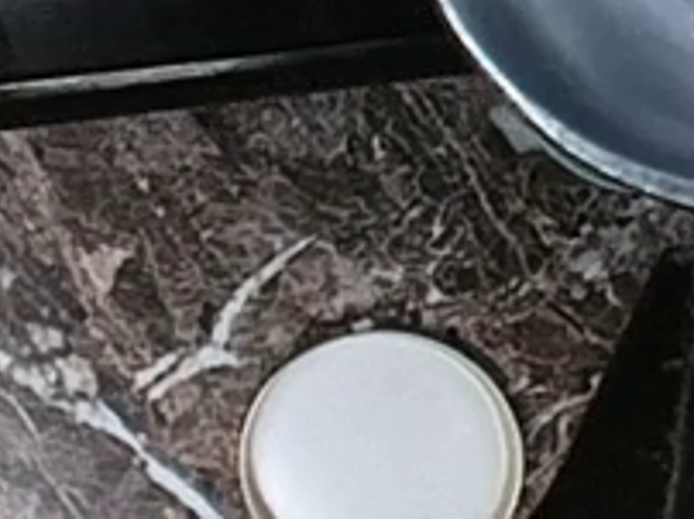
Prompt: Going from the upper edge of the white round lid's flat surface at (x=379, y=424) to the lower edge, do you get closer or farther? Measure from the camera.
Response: farther

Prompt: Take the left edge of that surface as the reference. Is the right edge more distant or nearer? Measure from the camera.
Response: more distant

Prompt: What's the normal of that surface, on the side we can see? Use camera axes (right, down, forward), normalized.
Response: (0.15, 0.11, -0.98)

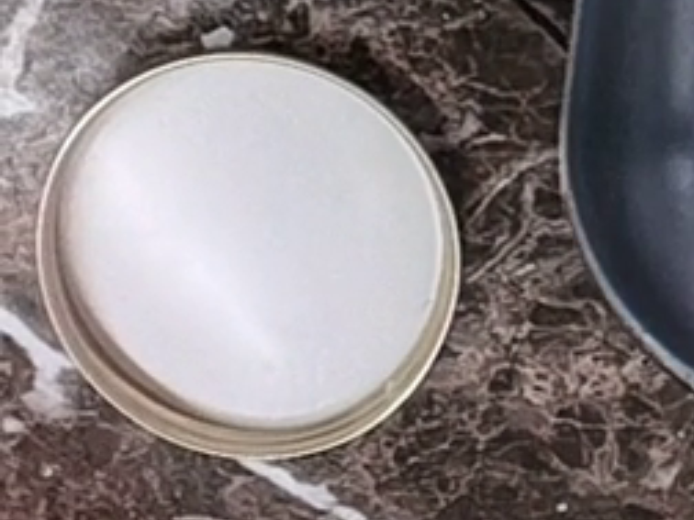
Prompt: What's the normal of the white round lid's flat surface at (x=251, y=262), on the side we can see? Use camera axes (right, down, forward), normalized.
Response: (0.05, 0.42, -0.91)

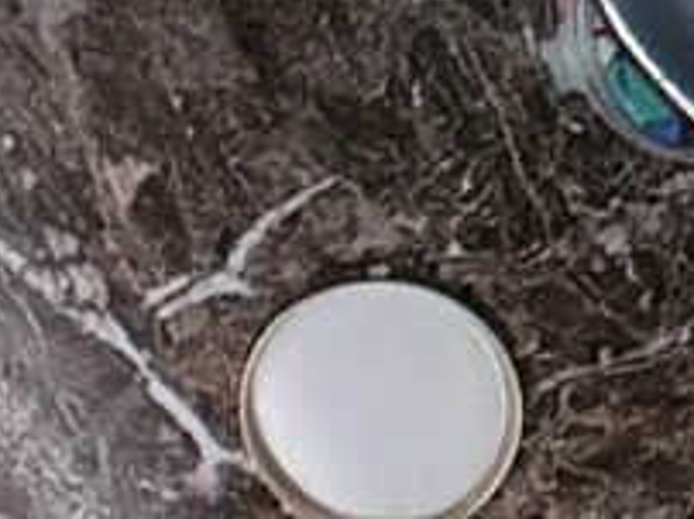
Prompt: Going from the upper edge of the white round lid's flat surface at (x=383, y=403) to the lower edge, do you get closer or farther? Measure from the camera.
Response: farther

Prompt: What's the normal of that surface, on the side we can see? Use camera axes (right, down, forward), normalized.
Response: (0.12, 0.21, -0.97)

